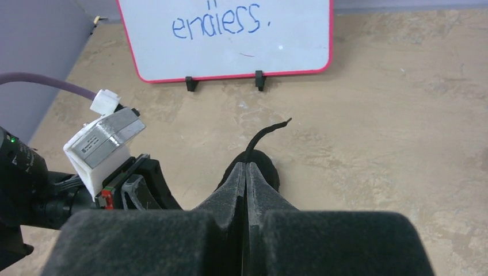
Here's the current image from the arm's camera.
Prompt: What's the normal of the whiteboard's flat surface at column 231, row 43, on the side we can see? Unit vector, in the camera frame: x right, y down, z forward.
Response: x=-0.31, y=0.41, z=-0.86

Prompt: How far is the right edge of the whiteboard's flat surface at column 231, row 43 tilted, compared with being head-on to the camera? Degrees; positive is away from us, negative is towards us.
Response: -21

